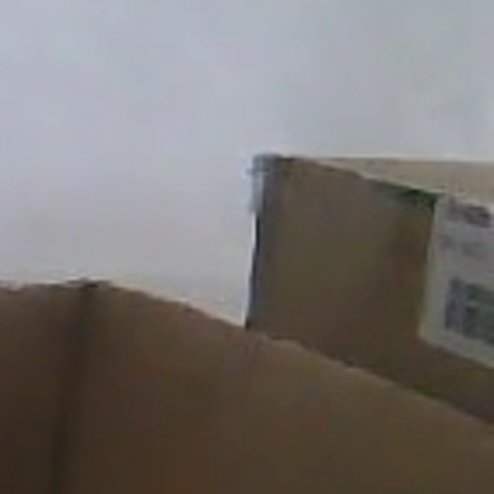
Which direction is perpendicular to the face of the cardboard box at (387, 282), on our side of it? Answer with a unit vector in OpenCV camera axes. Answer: [-0.87, -0.04, -0.49]
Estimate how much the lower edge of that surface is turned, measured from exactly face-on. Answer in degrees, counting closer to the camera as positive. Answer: 4
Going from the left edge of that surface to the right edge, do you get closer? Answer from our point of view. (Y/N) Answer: Y
